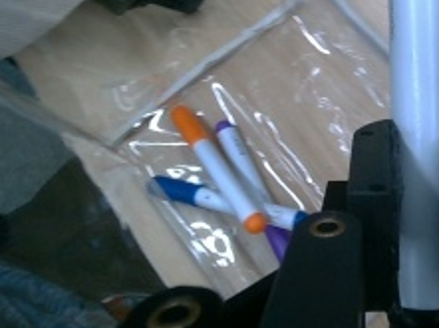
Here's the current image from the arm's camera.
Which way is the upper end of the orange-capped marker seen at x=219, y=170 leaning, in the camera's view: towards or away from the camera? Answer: away from the camera
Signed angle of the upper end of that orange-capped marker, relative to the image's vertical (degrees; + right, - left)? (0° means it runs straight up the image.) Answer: -35
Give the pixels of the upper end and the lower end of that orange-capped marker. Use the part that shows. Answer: x=175, y=107 and x=261, y=231
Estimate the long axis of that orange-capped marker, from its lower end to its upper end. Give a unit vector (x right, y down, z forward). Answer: [-0.50, -0.74, 0.45]
